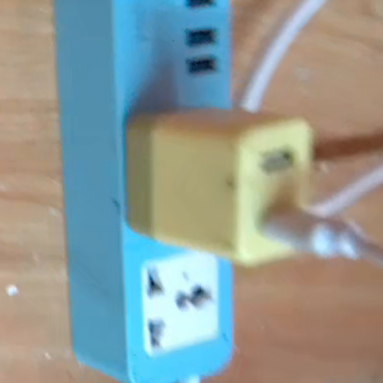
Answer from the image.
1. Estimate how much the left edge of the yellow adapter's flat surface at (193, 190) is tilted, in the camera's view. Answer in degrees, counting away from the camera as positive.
43
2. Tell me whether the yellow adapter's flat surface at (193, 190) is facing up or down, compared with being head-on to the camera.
Down.
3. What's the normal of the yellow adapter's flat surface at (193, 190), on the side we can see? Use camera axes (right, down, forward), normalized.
x=-0.67, y=0.18, z=-0.72
